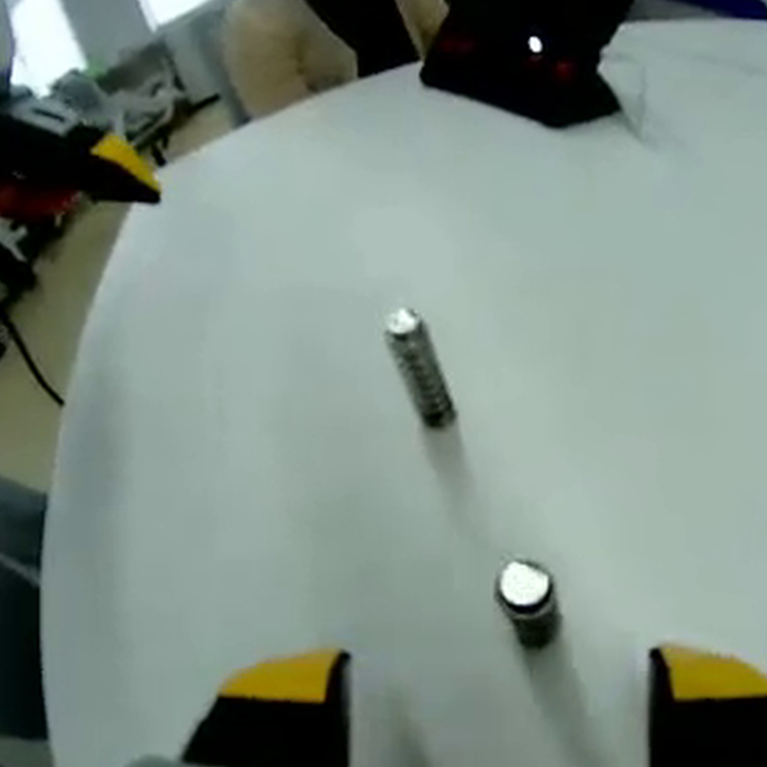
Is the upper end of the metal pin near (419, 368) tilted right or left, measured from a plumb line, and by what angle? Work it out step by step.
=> Ends: upper (397, 310); lower (442, 426)
Axis, lower to upper (right, down, forward): x=-0.30, y=-0.62, z=-0.72
Up: x=-0.30, y=-0.61, z=-0.73
Result: 0°.
